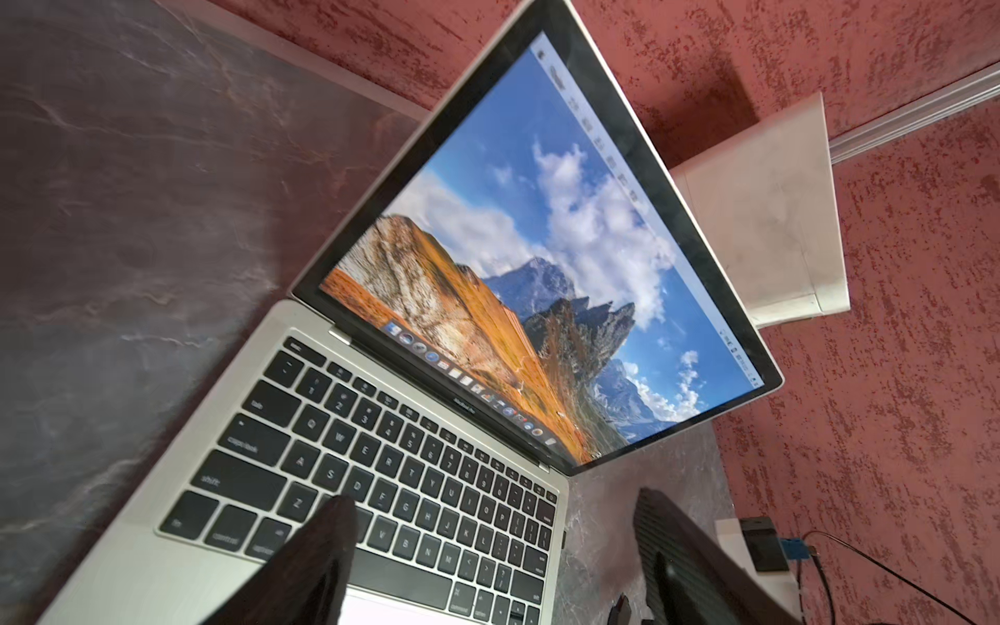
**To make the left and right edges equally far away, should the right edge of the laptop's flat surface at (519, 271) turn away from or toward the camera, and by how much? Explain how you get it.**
Normal (right, down, forward): x=0.01, y=0.64, z=-0.77
Result: Turn it toward the camera by 4 deg.

